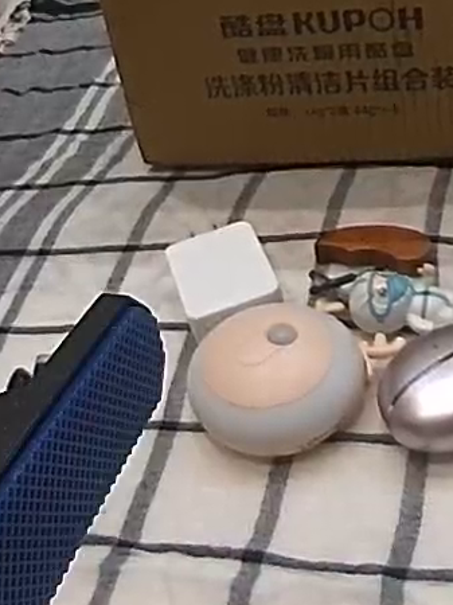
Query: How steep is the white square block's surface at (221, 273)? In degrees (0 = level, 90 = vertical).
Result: 1°
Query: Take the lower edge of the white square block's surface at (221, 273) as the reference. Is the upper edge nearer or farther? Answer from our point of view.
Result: Farther
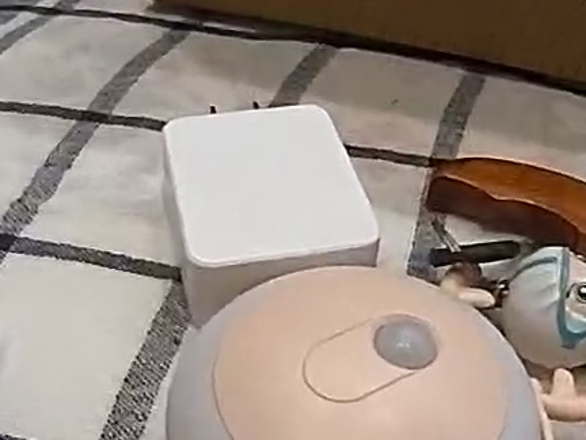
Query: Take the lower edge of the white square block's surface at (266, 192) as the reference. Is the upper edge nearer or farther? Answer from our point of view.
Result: Farther
